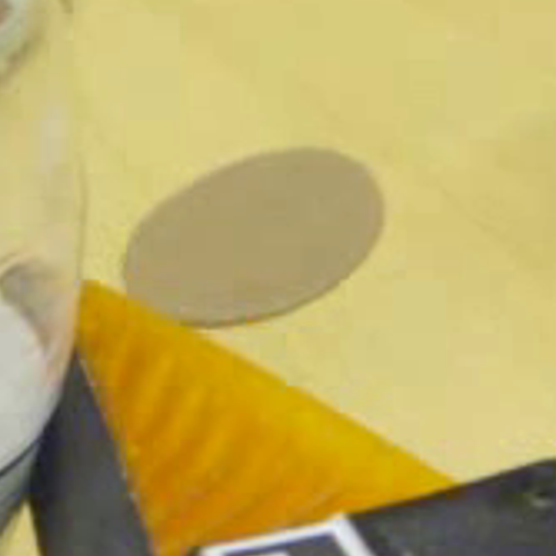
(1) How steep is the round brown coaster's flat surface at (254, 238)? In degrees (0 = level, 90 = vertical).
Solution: 0 degrees
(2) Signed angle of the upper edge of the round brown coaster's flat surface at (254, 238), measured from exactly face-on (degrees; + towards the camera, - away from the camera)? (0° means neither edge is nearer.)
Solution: -47
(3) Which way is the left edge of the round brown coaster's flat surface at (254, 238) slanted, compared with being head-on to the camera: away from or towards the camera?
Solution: away from the camera
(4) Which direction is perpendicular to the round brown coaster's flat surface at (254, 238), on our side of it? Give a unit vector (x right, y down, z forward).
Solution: (-0.17, -0.69, -0.70)
